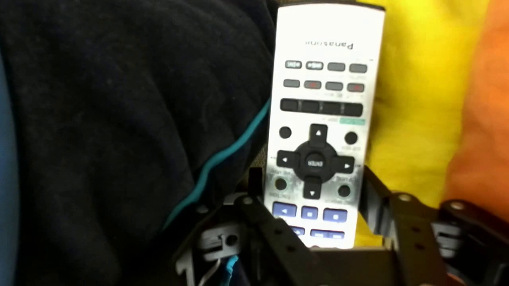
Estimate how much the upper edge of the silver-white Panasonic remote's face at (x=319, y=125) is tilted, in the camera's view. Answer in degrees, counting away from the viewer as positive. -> -7
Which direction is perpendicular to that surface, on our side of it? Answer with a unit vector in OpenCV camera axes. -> x=-0.20, y=0.18, z=-0.96
